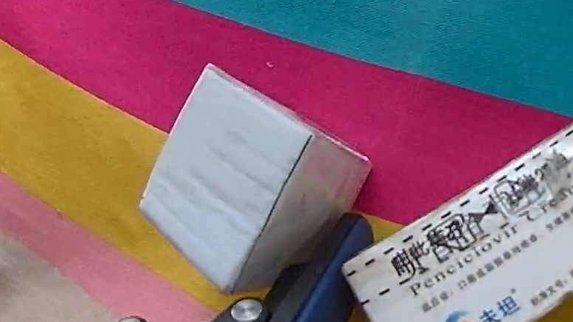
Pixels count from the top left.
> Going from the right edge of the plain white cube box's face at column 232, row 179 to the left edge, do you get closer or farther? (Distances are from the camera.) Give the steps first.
Normal (right, down, forward): (-0.46, -0.10, -0.88)
Result: farther
